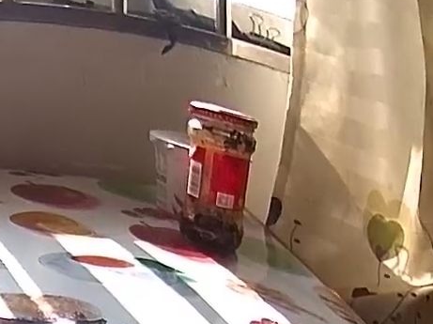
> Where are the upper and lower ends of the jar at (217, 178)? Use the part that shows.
(223, 107) and (207, 249)
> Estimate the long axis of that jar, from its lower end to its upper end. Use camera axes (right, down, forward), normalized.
[0.18, -0.97, -0.13]
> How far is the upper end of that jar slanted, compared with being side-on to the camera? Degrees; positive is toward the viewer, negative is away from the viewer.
9
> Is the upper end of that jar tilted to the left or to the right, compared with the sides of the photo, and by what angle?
6 degrees right
